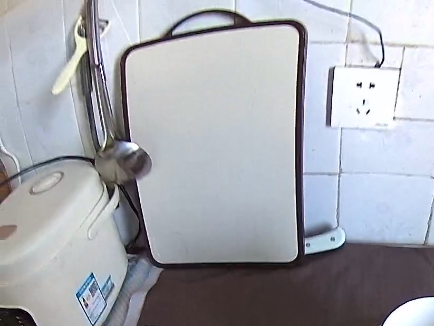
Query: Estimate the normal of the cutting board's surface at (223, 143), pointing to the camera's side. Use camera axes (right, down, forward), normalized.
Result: (-0.34, 0.30, -0.89)
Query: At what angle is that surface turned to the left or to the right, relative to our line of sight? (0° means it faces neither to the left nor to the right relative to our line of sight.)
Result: left by 20 degrees
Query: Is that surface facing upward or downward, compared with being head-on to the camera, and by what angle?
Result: down by 15 degrees
